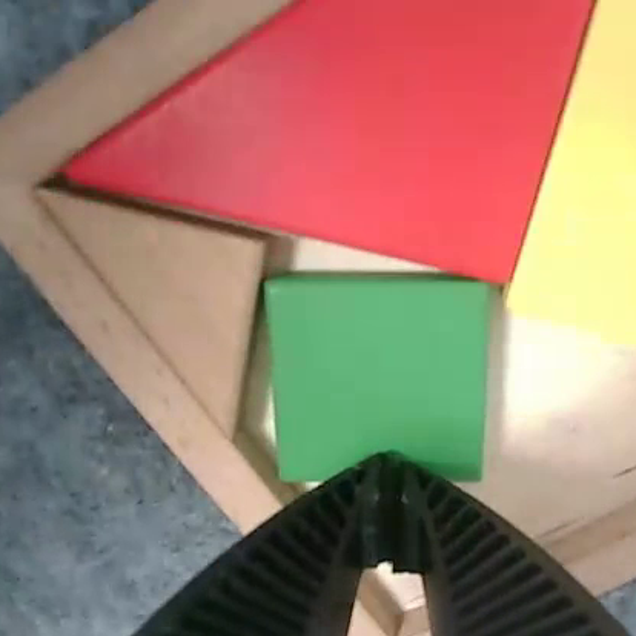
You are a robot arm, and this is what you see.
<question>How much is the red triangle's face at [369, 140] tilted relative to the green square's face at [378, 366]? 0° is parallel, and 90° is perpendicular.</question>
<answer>1 deg.</answer>
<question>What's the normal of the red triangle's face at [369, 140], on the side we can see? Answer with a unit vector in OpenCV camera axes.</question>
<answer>x=-0.15, y=0.26, z=-0.95</answer>
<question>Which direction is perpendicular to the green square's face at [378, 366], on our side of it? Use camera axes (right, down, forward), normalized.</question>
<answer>x=-0.16, y=0.27, z=-0.95</answer>
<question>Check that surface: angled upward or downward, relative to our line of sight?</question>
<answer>Downward.</answer>
